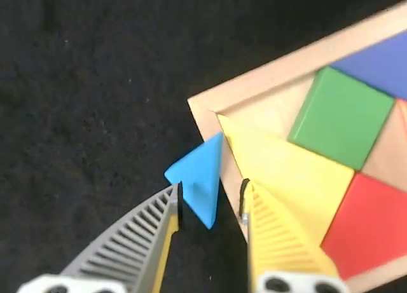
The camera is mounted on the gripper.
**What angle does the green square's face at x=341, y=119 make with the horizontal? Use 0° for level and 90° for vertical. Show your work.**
Normal (right, down, forward): (0.05, 0.17, -0.98)
Up: (0.06, 0.13, -0.99)
Result: 2°.

